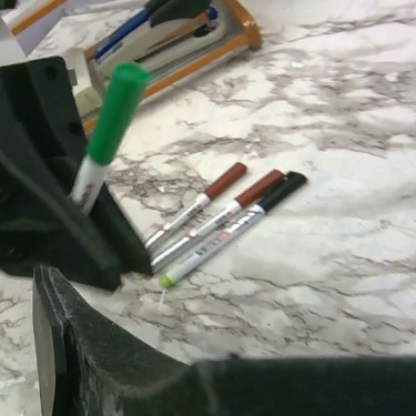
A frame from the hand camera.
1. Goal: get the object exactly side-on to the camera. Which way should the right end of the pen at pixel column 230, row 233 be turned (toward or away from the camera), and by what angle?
turn it 12° toward the camera
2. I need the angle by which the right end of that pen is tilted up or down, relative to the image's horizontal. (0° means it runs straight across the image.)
38° up
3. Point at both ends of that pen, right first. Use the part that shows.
column 304, row 175 and column 162, row 286
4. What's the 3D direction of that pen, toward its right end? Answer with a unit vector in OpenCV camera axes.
[0.74, -0.64, 0.20]
